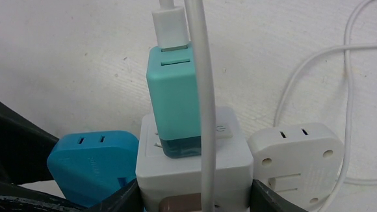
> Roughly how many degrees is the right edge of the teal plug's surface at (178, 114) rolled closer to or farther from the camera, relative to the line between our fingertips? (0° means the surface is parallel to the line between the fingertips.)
4 deg farther from the camera
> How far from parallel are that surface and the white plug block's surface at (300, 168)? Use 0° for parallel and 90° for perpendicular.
1 deg
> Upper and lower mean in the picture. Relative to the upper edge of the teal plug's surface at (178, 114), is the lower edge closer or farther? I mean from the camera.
Farther
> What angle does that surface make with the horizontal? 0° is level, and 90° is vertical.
42 deg
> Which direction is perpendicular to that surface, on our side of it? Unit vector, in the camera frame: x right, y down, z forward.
x=0.04, y=0.46, z=-0.88
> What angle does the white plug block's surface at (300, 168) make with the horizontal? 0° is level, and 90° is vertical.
42 deg
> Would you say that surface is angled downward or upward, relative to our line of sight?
Downward
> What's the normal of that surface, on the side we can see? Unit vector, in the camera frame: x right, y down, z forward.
x=0.05, y=0.45, z=-0.89
